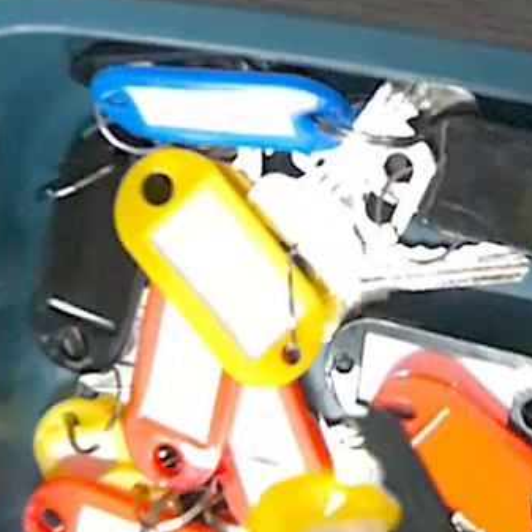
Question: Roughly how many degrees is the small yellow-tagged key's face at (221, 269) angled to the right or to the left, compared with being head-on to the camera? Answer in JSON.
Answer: {"direction": "left", "degrees": 21}

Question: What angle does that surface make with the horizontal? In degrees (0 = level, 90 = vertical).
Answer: 2°.

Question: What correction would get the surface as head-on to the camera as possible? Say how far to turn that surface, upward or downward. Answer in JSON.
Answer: {"turn": "up", "degrees": 20}

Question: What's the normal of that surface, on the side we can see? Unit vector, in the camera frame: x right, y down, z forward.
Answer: x=-0.30, y=0.32, z=-0.90

